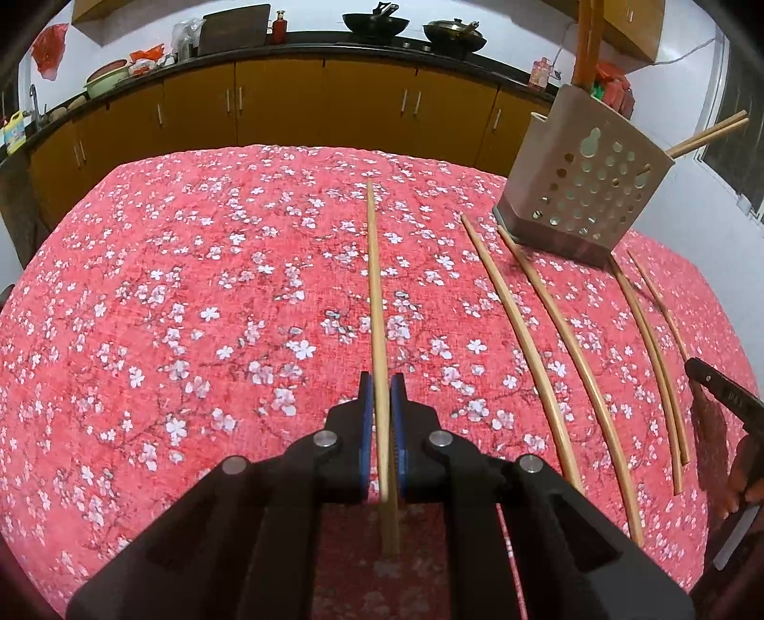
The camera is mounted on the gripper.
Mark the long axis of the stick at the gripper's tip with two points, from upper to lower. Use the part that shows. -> (x=370, y=180) and (x=391, y=555)
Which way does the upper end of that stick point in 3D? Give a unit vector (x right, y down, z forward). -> (-0.05, -0.74, 0.67)
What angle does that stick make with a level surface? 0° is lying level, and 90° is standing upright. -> 4°.
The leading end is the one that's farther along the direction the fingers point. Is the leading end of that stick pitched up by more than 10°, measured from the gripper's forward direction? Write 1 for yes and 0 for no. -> 1
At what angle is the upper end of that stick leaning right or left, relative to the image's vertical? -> 3° left.
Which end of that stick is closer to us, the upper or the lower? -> Lower.
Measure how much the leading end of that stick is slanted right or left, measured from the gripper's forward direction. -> 3° left.
